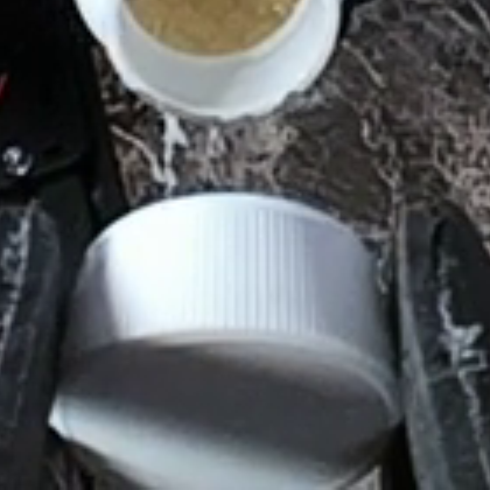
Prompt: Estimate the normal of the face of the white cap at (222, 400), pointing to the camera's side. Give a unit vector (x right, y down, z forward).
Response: x=-0.04, y=0.64, z=-0.77

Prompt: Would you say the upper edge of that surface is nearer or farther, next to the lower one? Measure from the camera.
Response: nearer

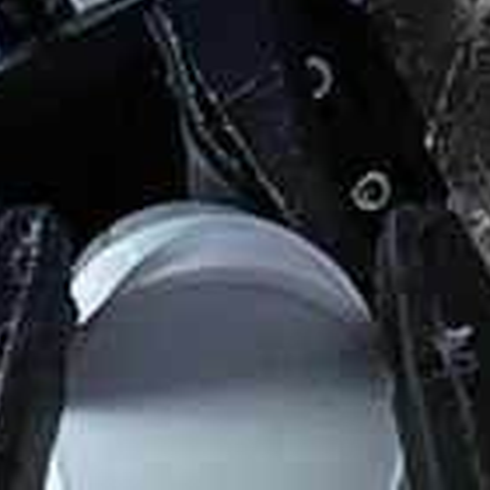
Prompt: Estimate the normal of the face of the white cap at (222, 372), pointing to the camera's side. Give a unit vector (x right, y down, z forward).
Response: x=0.09, y=0.07, z=-0.99

